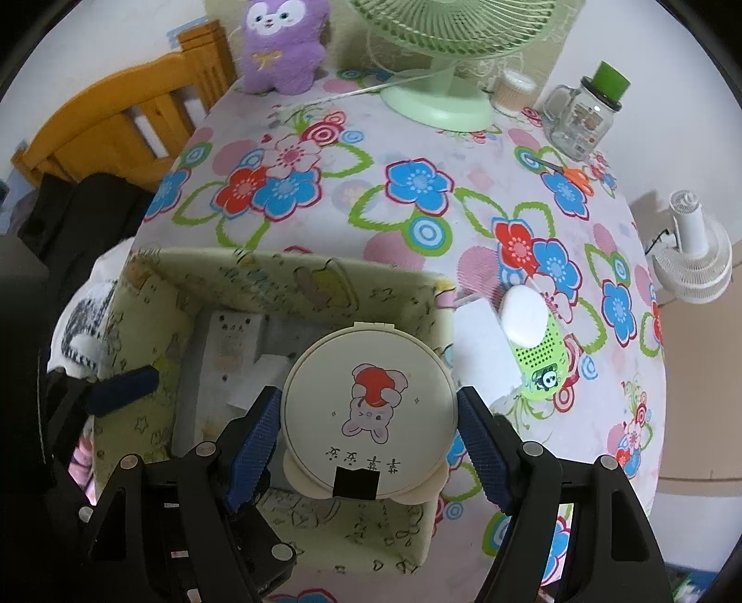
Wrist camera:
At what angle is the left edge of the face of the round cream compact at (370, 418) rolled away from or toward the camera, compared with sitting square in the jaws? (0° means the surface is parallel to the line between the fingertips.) 0°.
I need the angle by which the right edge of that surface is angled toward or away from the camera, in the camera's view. Away by 1°.
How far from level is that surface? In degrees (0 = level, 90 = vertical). 4°.
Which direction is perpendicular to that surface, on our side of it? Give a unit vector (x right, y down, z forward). (0.01, -0.29, -0.96)
